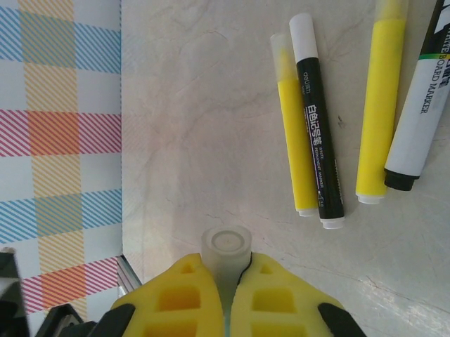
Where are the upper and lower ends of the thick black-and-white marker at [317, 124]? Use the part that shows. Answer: [299, 14] and [334, 228]
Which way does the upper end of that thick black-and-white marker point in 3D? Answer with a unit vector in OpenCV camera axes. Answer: (-0.12, -0.99, 0.11)
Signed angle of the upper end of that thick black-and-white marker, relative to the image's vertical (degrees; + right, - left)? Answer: -9
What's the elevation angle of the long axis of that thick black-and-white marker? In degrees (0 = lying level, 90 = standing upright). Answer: 2 deg
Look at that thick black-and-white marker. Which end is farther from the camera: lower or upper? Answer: upper
